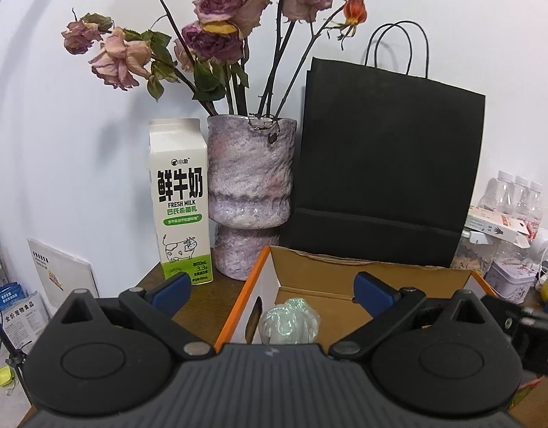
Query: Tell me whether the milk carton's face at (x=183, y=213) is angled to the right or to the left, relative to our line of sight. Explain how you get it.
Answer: Normal (right, down, forward): x=0.49, y=0.32, z=-0.81
Result: to the right
